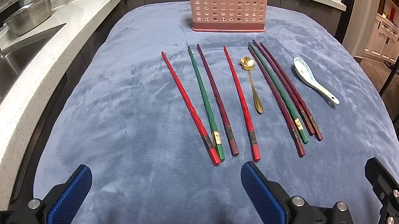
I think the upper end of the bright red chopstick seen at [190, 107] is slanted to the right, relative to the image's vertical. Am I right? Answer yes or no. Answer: No
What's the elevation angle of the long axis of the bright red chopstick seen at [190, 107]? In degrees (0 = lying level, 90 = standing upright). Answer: 0 degrees
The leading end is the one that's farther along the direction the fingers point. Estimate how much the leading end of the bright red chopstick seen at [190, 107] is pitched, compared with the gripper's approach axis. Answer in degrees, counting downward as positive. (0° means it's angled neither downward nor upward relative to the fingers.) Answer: -33
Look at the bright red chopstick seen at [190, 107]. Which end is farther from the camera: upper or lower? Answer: The upper end
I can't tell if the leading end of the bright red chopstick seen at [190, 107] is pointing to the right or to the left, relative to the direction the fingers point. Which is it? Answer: To the left
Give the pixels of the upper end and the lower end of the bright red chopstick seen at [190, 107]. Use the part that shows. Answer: [161, 51] and [218, 164]
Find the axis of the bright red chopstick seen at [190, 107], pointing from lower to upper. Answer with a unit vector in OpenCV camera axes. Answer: (-0.39, -0.73, 0.56)
